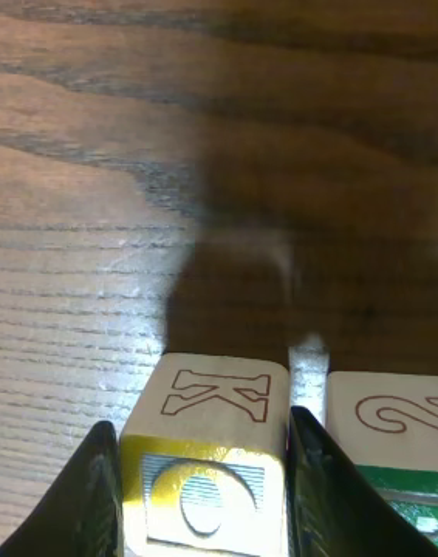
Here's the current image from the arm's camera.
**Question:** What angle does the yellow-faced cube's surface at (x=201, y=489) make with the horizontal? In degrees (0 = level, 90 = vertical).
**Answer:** 8 deg

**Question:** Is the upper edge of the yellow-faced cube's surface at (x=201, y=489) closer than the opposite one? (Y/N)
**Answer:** Y

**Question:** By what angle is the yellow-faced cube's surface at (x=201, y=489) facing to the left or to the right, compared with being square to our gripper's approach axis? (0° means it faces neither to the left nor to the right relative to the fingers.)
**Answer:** to the left by 10 deg

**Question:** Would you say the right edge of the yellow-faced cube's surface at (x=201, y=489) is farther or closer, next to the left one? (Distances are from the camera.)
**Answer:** closer

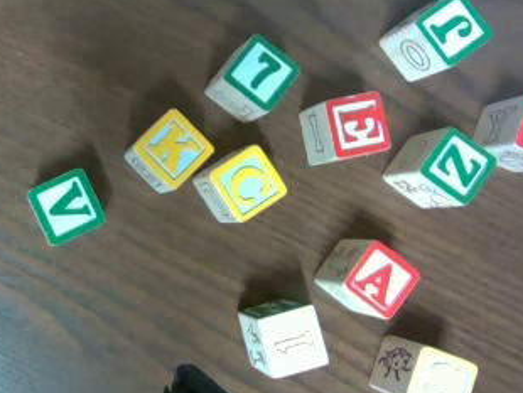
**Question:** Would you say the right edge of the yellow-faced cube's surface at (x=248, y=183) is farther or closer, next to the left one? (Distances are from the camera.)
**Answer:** farther

